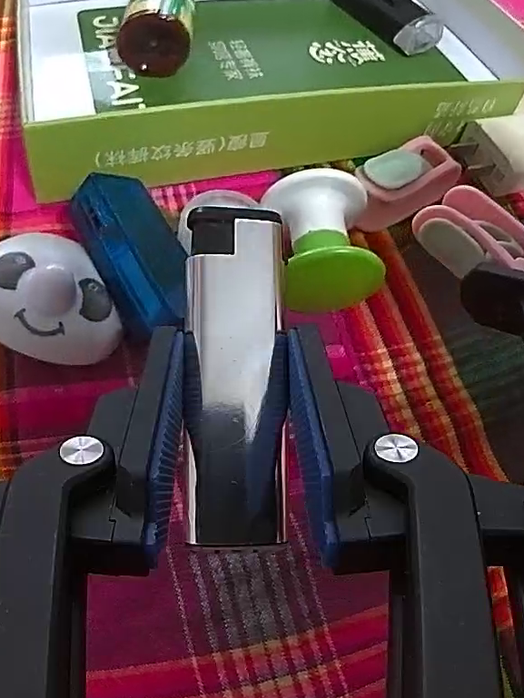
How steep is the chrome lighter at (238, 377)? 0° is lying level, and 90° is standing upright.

18 degrees

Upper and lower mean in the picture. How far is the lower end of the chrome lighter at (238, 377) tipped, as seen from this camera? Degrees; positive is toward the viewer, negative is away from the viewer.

7

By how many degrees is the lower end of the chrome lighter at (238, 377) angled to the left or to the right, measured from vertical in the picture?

0 degrees

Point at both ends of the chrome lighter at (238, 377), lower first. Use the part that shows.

(236, 547) and (239, 206)

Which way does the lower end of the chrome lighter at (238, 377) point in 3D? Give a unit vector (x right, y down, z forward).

x=0.01, y=0.99, z=-0.17

